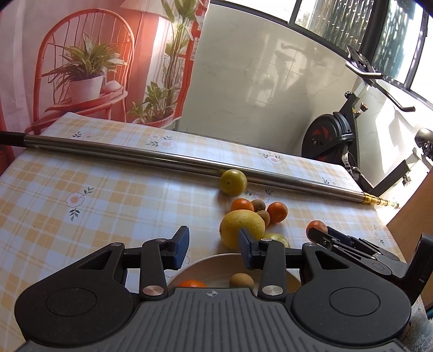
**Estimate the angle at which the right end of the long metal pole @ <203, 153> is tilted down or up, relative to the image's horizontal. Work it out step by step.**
Ends: right <381, 194>; left <25, 128>
Result: down by 11°

